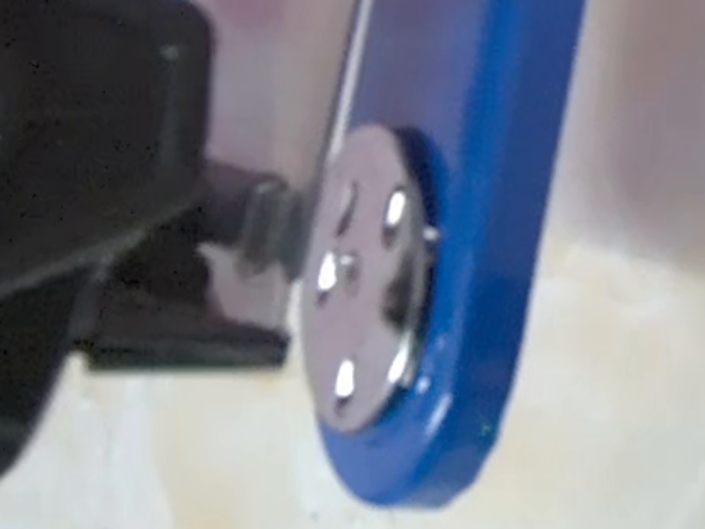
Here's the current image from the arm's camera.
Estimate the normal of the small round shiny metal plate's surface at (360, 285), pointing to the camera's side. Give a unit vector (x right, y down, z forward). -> [-0.89, -0.10, -0.44]
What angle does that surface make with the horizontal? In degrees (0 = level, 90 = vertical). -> 12°
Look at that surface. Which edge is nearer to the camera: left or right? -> right
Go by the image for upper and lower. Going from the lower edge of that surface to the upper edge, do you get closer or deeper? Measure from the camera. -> deeper
